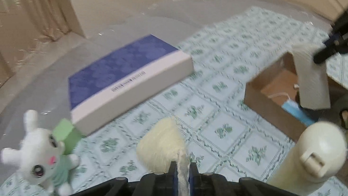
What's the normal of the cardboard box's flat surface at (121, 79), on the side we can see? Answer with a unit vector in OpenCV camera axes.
(-0.20, -0.71, -0.68)
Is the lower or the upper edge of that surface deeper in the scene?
Upper.
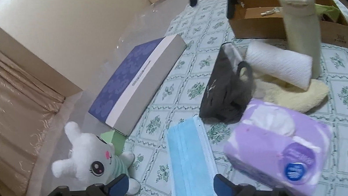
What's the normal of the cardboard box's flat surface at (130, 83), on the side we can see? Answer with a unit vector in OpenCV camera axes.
(-0.54, -0.58, -0.61)
